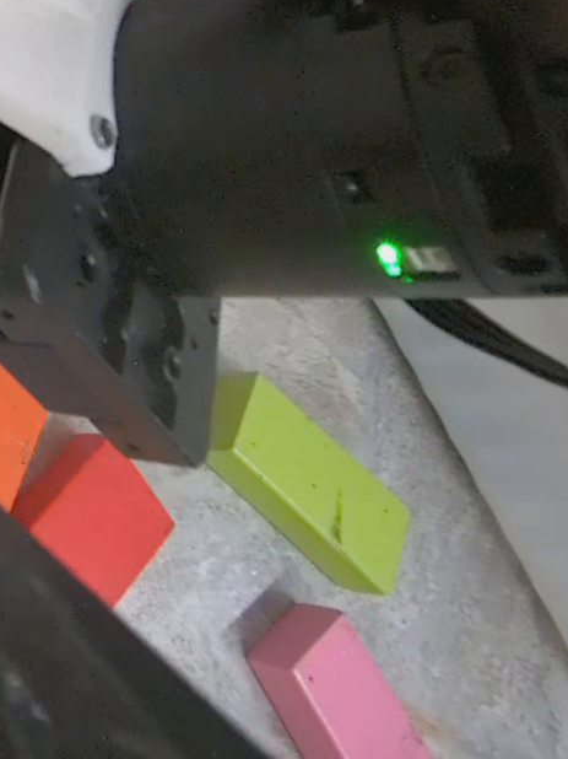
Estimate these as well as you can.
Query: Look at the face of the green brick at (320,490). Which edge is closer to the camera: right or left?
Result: the left edge
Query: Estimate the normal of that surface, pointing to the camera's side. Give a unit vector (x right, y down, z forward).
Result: x=0.76, y=-0.14, z=-0.63
